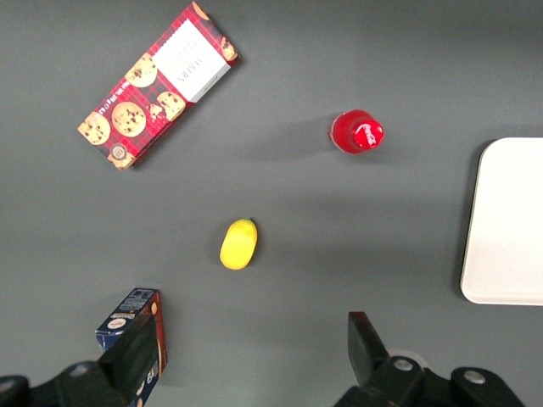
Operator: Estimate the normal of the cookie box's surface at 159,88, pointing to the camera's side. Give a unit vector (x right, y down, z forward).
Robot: x=-0.04, y=0.25, z=-0.97
